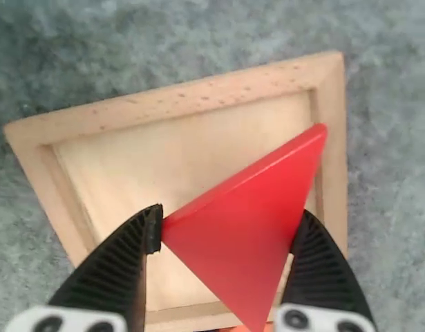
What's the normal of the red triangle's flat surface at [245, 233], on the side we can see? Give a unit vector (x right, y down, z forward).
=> (0.07, 0.47, -0.88)
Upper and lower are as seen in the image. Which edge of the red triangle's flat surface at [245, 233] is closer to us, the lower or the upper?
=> Upper.
